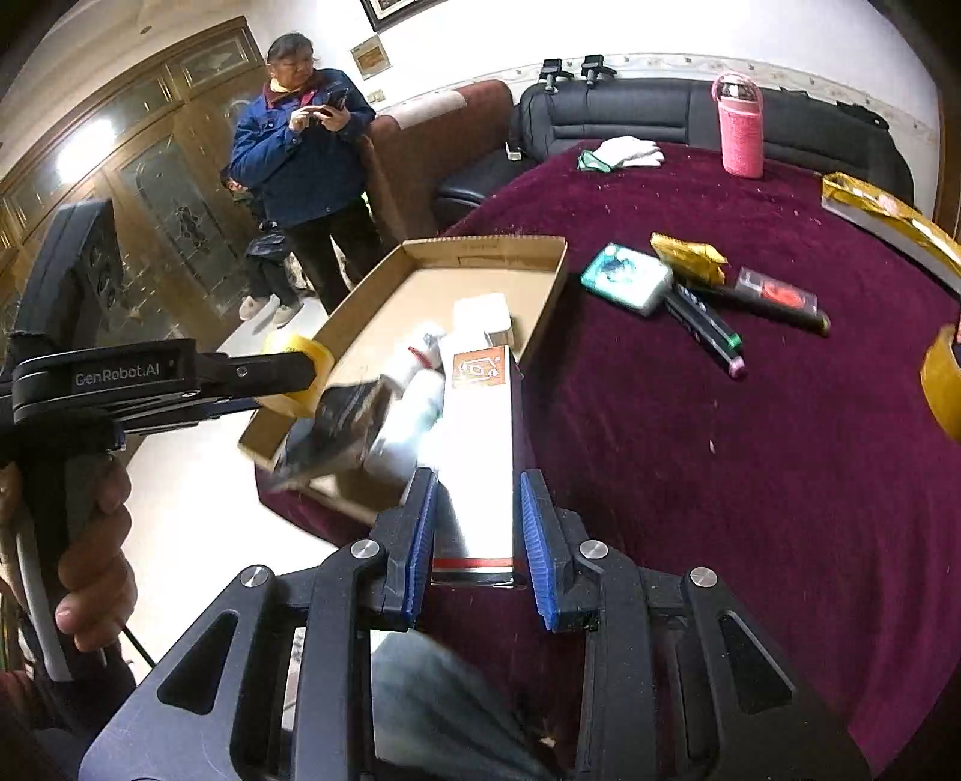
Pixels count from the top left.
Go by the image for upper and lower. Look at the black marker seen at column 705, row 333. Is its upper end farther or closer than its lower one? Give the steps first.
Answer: Ends: upper column 666, row 293; lower column 742, row 376
Axis, lower to upper (right, down, forward): [-0.21, -0.70, 0.68]
Result: farther
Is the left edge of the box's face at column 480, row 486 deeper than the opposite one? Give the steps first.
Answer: Normal (right, down, forward): [-0.25, -0.57, -0.78]
Result: yep
